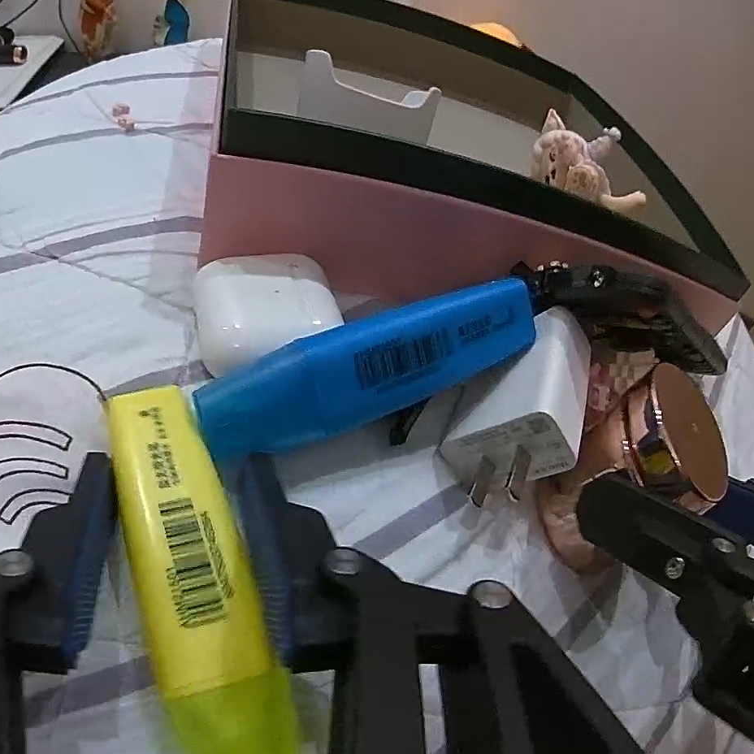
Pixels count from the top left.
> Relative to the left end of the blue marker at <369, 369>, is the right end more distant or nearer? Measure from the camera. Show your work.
Ends: right <532, 299>; left <200, 431>
Axis, left to right (right, down, forward): x=0.87, y=-0.34, z=0.35
Result: More distant
